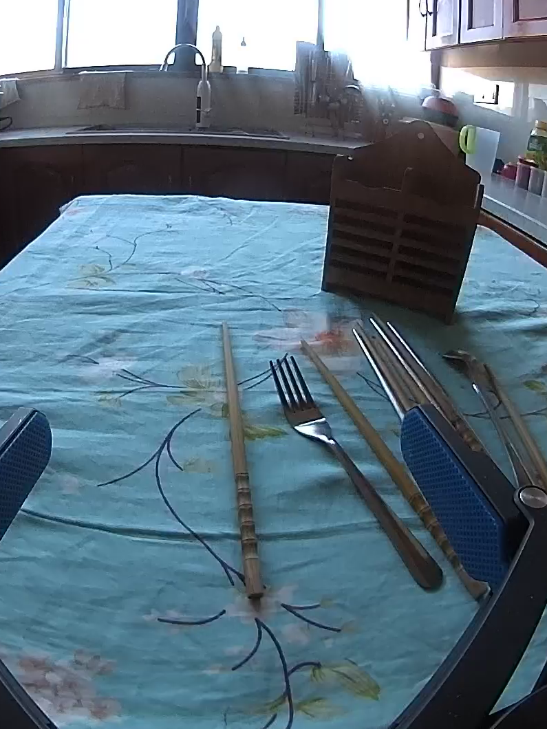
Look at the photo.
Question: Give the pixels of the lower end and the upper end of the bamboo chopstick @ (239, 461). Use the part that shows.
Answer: (254, 598) and (224, 323)

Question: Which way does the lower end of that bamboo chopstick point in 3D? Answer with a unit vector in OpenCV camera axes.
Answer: (0.15, 0.56, -0.81)

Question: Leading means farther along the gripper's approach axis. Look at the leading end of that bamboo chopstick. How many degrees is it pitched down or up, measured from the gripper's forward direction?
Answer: 8° up

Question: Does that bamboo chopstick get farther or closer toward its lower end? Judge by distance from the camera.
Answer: Closer

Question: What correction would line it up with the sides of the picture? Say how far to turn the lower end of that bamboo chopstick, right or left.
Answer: Turn it 6° left

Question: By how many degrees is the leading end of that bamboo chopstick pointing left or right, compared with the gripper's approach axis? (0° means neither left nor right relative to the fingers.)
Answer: 2° left

